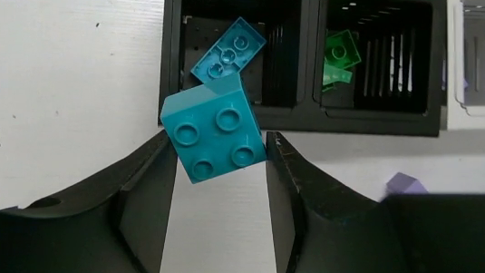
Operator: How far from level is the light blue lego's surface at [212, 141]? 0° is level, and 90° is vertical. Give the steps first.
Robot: Normal (right, down, forward): x=0.05, y=0.40, z=-0.91
Up: x=0.15, y=0.11, z=-0.98
Result: 18°.
